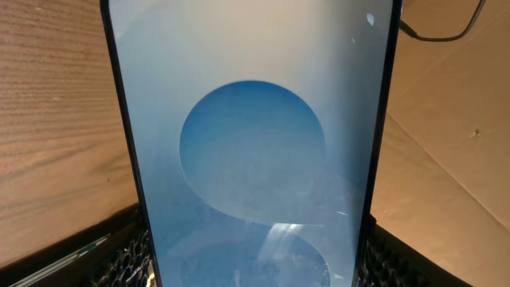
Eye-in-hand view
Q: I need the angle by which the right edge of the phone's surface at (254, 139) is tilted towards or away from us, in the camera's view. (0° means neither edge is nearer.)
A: 0 deg
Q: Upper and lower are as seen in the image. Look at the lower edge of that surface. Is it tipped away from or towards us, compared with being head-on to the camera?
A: away from us
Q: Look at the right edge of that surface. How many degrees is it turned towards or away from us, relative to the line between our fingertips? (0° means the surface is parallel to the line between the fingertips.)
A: 0 deg
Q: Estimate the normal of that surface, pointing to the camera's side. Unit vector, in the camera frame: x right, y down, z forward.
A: x=0.00, y=0.30, z=-0.96
